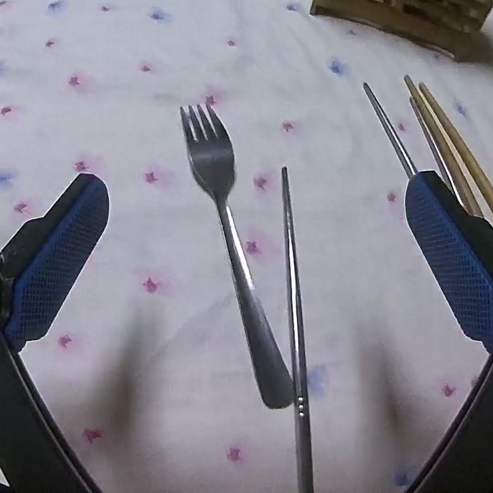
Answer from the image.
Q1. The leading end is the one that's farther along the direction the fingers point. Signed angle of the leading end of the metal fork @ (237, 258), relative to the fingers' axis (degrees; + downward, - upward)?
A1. -32

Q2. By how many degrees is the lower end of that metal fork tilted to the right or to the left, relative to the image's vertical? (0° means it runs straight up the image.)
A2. 15 degrees to the right

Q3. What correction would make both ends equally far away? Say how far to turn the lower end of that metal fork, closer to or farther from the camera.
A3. turn it 18 degrees farther from the camera

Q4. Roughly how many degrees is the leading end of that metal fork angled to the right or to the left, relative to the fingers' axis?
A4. 17 degrees to the left

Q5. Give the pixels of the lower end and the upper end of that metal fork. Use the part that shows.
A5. (281, 408) and (198, 103)

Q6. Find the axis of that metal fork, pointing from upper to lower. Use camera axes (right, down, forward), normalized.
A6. [0.25, 0.92, -0.29]

